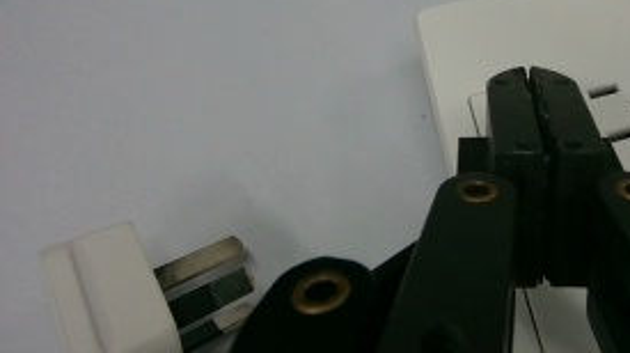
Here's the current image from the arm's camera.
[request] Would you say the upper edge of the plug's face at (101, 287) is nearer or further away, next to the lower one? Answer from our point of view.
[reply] Further away
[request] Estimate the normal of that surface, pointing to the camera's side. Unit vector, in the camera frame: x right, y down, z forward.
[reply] (-0.05, -0.67, -0.74)
